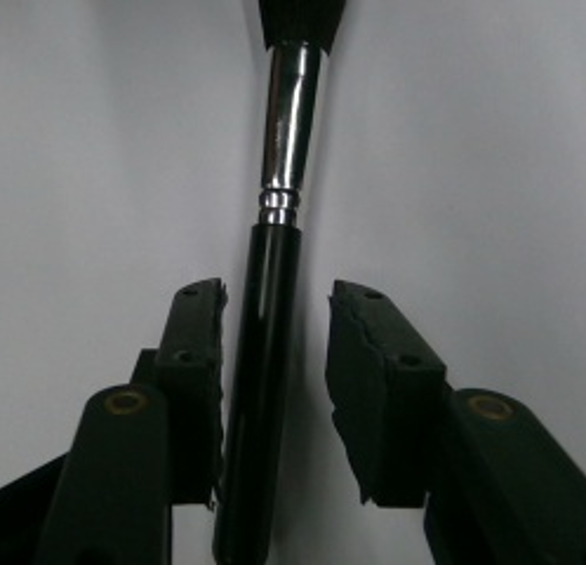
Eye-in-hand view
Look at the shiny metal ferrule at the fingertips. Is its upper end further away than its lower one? Yes.
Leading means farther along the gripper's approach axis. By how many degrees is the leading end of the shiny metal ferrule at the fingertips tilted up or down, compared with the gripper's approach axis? 64 deg up.
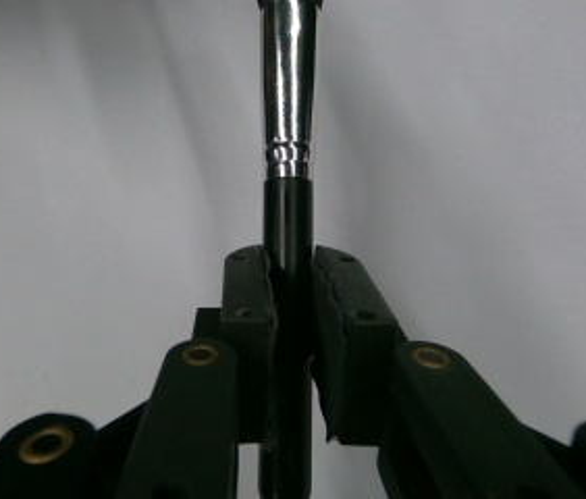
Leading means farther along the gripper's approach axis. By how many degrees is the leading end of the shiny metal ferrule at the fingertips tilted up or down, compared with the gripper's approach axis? 71 deg up.
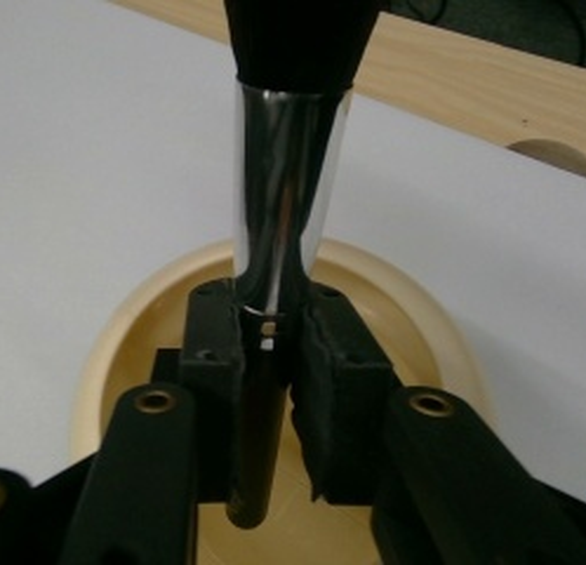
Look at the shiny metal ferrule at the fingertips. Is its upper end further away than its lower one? No.
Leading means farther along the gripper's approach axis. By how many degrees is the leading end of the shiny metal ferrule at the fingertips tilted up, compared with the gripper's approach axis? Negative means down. -67
